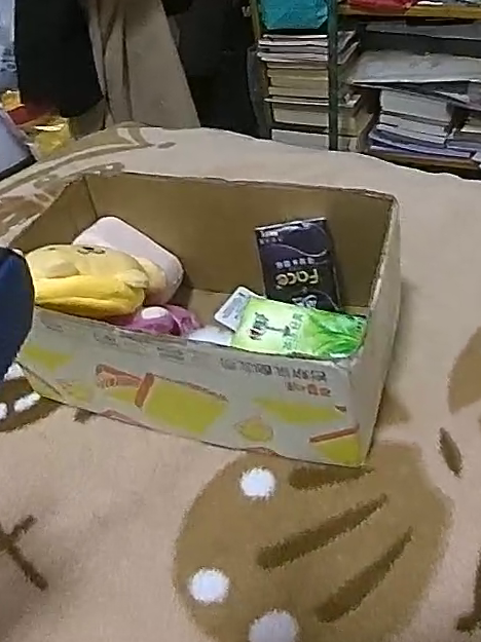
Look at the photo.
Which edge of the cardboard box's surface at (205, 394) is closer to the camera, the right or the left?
the right edge
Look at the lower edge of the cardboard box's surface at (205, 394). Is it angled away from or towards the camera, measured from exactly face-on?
away from the camera
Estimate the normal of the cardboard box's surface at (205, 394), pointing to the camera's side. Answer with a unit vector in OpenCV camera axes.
[-0.31, 0.73, -0.61]
